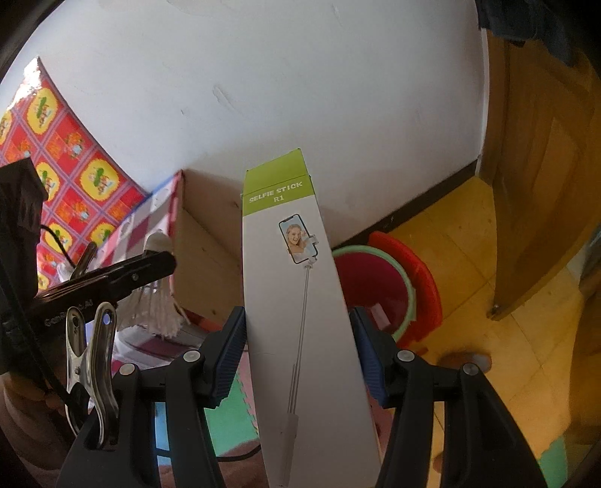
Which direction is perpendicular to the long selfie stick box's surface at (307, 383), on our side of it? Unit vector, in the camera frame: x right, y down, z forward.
x=-0.24, y=-0.63, z=-0.74
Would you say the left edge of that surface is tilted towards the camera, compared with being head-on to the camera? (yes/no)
No.
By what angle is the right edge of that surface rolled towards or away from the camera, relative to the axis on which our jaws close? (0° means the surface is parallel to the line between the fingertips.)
Towards the camera by 14 deg.
